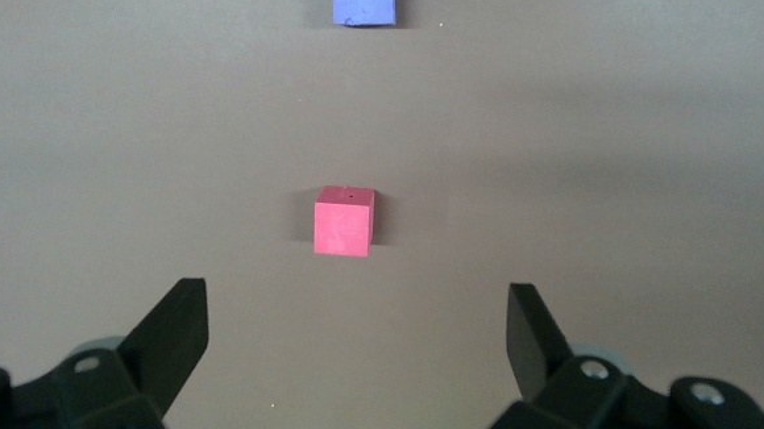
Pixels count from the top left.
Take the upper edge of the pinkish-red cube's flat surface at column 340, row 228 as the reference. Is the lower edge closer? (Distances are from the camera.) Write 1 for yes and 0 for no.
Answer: 0
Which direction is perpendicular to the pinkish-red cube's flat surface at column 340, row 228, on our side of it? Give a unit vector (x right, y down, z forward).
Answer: (-0.07, 0.34, -0.94)
